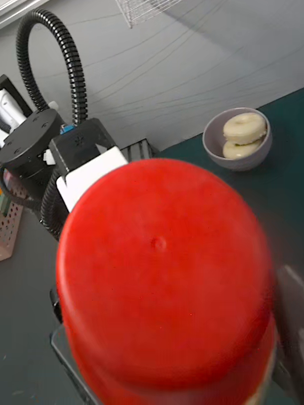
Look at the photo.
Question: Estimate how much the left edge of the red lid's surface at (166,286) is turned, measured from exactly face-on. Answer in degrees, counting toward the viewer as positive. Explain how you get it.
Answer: Normal (right, down, forward): x=-0.05, y=-0.43, z=-0.90
Result: -1

